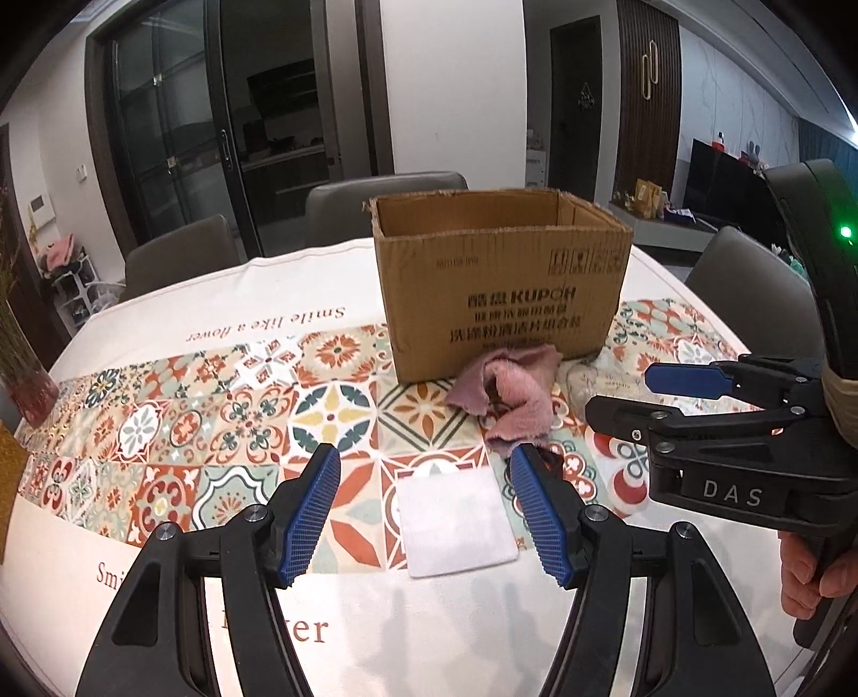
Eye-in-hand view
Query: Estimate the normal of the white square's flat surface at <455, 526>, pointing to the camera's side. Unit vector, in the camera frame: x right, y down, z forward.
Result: x=-0.02, y=-0.75, z=-0.66
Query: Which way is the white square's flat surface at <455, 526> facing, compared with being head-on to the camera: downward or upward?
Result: upward
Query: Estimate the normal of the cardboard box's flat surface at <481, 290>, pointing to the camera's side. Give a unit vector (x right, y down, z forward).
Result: x=0.15, y=0.64, z=-0.76
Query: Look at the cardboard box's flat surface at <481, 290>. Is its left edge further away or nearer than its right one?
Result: nearer
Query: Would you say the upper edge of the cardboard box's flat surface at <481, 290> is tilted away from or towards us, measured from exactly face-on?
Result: towards us
